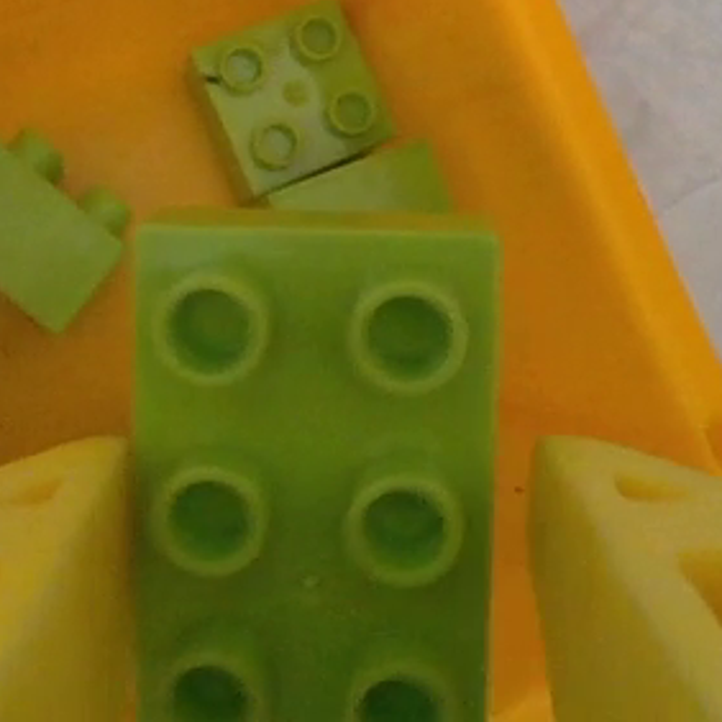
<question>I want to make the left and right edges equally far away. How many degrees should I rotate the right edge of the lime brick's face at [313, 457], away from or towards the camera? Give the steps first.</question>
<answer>Normal (right, down, forward): [0.05, 0.22, -0.97]
Result: Turn it 1 deg towards the camera</answer>
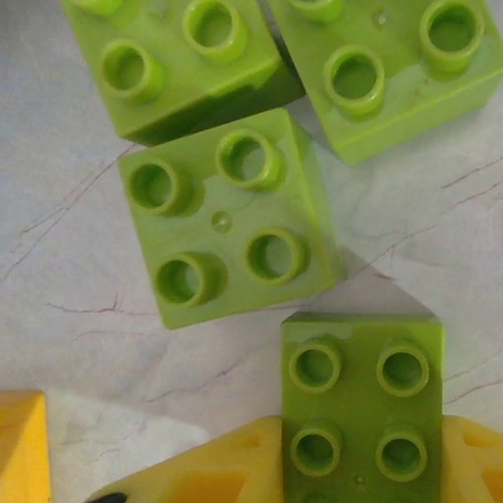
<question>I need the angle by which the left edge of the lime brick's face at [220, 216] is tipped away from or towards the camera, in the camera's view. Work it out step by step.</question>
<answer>Normal (right, down, forward): [-0.28, 0.02, -0.96]
Result: 20 deg away</answer>
